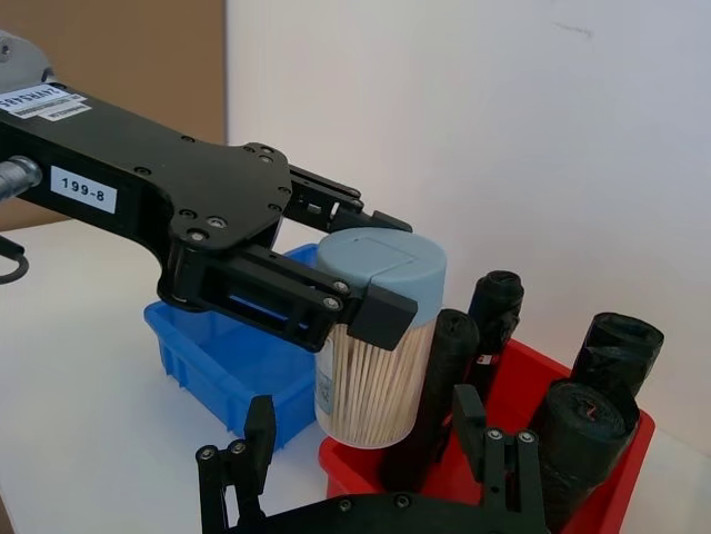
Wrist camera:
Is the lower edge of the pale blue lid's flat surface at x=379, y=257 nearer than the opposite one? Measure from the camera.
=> yes
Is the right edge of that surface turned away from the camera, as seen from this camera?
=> yes
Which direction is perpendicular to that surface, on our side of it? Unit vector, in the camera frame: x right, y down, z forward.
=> x=0.08, y=-0.88, z=-0.46
